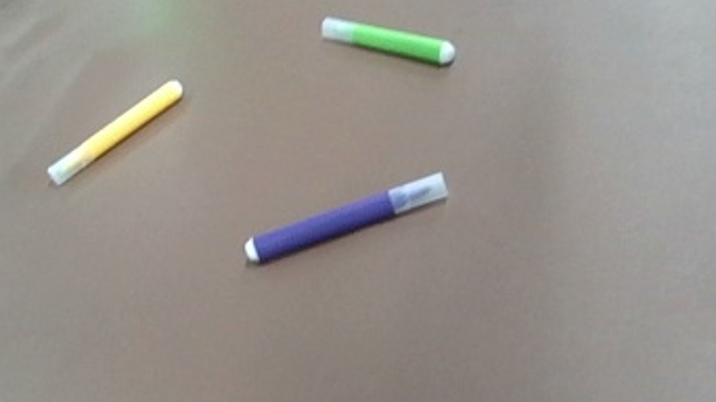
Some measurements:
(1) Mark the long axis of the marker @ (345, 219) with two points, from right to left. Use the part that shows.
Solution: (446, 184) and (245, 253)
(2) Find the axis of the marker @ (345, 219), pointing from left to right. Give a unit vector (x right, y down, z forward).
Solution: (0.94, -0.33, 0.03)
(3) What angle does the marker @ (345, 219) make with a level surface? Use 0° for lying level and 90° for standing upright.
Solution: 1°
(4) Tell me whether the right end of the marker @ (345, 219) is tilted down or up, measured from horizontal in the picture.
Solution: up
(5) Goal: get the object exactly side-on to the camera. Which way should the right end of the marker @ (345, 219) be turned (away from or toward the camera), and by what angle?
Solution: turn it toward the camera by 1°
